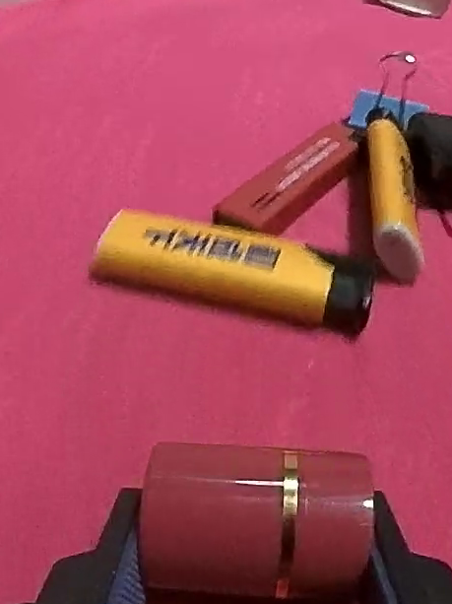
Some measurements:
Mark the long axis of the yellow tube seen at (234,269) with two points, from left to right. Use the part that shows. (96,239) and (371,302)
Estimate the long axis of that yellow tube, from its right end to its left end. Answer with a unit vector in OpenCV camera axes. x=-0.96, y=-0.23, z=0.16
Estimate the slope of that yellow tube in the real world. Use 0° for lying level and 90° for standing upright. 0 deg
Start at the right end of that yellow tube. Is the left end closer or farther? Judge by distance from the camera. Farther
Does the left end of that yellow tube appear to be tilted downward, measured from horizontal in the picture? No
